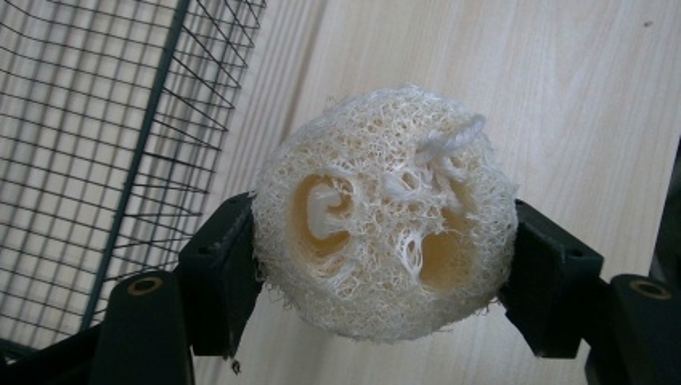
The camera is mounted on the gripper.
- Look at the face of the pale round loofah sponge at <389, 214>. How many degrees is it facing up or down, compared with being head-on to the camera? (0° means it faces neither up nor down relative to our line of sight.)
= Down by 7°.
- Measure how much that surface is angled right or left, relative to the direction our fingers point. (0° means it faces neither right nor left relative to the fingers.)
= Right by 1°.
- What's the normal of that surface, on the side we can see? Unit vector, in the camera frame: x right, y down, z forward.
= x=0.02, y=0.06, z=-1.00
